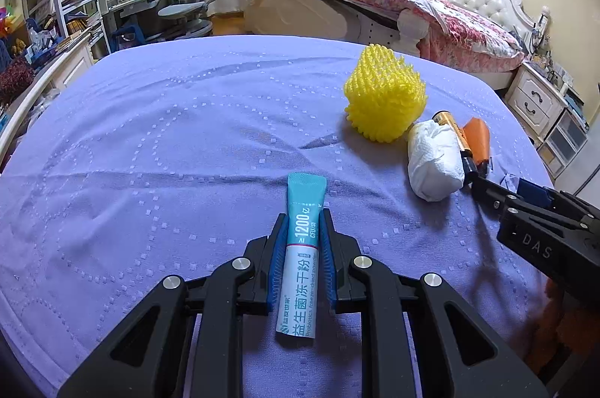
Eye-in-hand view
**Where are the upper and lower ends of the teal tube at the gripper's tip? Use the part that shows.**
(306,173) and (296,337)

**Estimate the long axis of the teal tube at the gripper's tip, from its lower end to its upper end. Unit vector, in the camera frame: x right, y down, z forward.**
x=0.06, y=-0.83, z=0.56

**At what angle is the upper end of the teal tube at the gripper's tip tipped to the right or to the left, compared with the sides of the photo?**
To the right by 4°.

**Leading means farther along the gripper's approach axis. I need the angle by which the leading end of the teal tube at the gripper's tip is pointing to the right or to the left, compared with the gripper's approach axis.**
To the right by 4°.

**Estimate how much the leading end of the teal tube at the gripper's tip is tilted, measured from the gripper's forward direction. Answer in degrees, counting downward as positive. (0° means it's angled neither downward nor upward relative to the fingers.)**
-32

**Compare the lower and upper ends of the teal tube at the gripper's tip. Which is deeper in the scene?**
The upper end.

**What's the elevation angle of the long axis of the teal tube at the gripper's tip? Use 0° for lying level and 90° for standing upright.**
3°.

